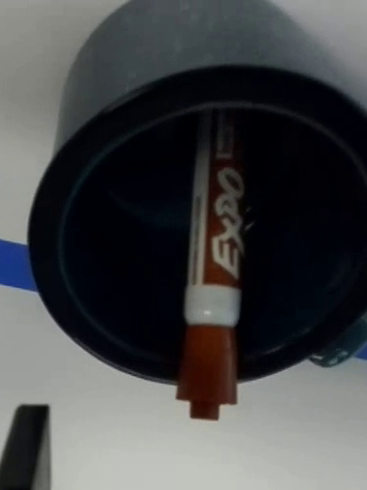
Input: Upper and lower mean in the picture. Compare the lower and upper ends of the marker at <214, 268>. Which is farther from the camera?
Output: The upper end
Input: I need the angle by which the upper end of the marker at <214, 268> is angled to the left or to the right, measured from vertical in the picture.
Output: To the right by 4 degrees
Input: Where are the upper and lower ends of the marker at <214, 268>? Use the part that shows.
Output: <225, 109> and <202, 419>
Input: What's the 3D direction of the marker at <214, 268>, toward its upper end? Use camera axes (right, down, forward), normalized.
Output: x=0.07, y=-0.96, z=0.26
